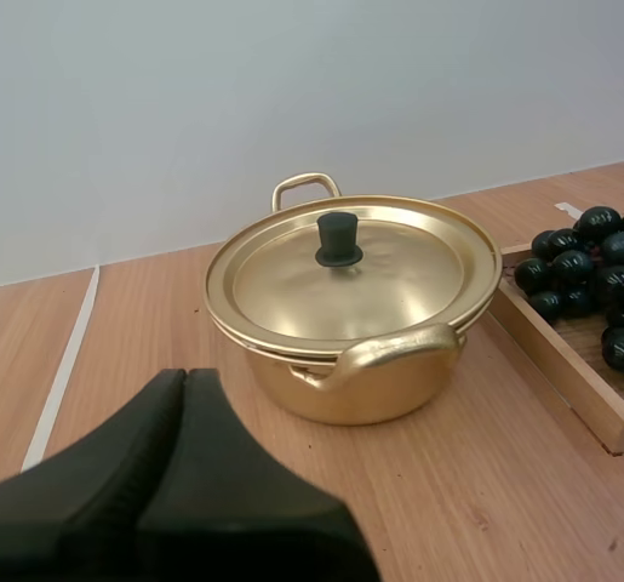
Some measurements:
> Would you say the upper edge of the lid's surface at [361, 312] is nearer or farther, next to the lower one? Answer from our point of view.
Farther.
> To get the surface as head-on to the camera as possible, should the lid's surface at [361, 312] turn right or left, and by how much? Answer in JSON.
{"turn": "right", "degrees": 4}
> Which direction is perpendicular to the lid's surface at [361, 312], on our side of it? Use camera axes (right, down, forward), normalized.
(-0.10, -0.82, -0.56)
